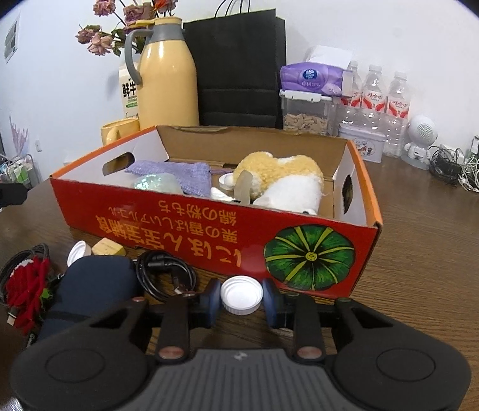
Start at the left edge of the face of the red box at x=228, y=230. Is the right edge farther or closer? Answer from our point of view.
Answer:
closer
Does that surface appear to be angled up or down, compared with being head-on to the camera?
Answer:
down
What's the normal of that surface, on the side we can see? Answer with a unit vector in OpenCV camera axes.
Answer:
[-0.33, 0.51, -0.79]
